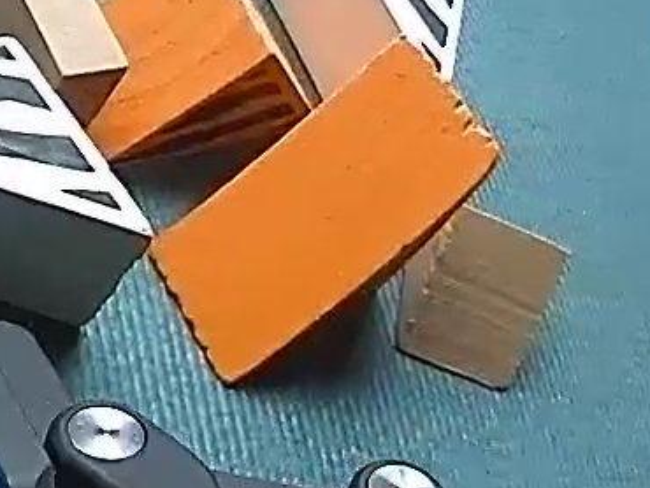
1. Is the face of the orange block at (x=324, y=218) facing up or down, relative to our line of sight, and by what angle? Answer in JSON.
{"direction": "up", "degrees": 7}
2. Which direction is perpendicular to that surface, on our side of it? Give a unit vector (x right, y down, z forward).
(-0.10, -0.10, -0.99)
